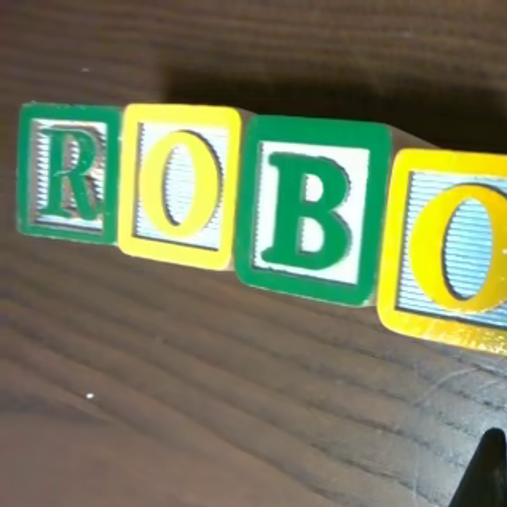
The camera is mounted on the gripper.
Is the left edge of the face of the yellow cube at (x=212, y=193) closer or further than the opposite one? further
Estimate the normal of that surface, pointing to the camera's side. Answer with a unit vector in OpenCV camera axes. x=-0.66, y=-0.01, z=-0.75
